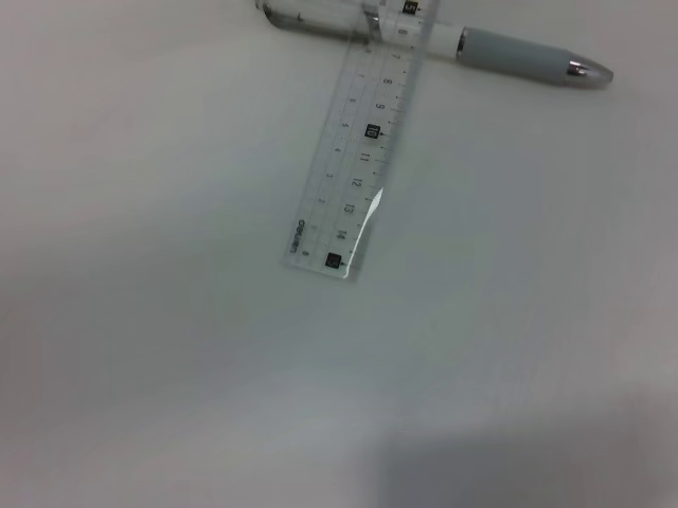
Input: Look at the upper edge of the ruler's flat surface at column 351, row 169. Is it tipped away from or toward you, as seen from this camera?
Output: Away.
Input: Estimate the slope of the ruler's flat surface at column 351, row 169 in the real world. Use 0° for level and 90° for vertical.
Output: 0°.
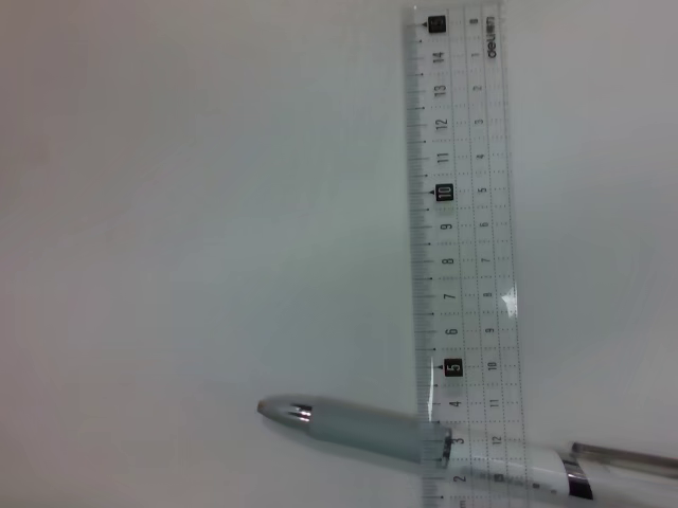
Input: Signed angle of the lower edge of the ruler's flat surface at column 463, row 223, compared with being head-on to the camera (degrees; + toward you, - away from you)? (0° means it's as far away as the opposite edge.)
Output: 4
